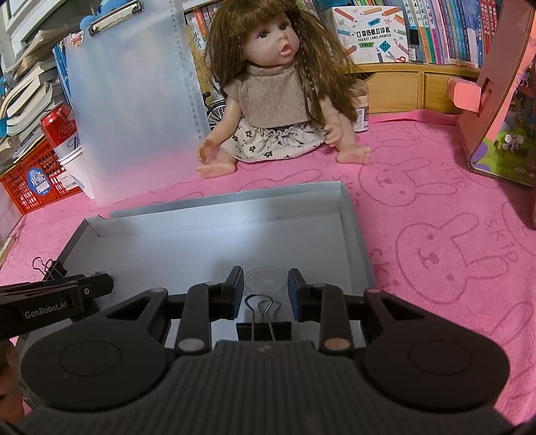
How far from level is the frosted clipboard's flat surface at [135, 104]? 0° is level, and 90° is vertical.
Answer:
65°
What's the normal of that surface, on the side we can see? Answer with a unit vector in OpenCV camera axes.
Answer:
(0.05, 0.30, -0.95)
